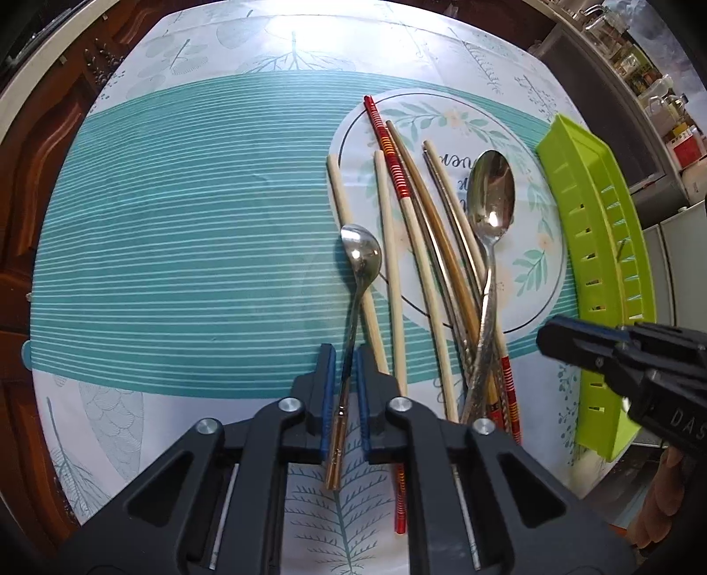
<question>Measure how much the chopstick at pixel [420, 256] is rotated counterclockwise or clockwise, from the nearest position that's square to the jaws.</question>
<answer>13 deg CCW</answer>
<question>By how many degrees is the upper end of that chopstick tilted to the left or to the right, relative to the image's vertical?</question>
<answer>15 deg left</answer>
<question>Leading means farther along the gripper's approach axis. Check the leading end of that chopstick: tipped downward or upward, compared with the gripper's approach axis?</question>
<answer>up</answer>
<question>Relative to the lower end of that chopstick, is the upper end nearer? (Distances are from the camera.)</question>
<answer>nope</answer>
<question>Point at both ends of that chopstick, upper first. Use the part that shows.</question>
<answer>[367, 95] and [453, 422]</answer>
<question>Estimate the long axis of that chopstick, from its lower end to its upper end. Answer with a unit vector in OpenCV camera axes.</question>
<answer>[-0.21, -0.97, 0.13]</answer>
